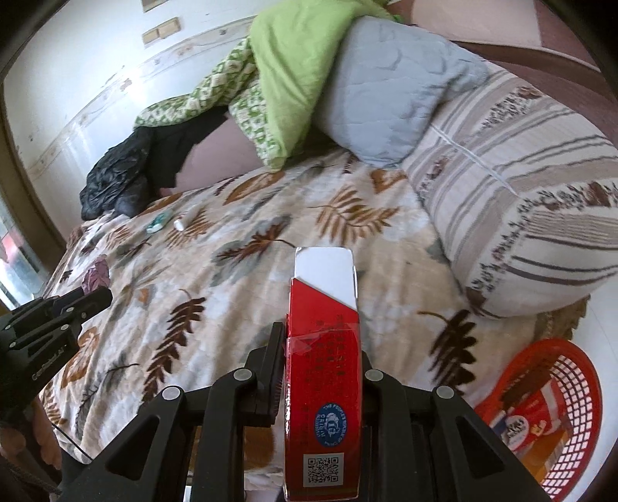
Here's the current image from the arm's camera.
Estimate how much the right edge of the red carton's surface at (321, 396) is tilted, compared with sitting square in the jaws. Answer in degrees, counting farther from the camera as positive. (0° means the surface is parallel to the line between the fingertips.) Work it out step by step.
Normal (right, down, forward): (-0.02, -0.47, -0.88)
Line between the fingertips: (1.00, 0.00, 0.02)
Result: -2
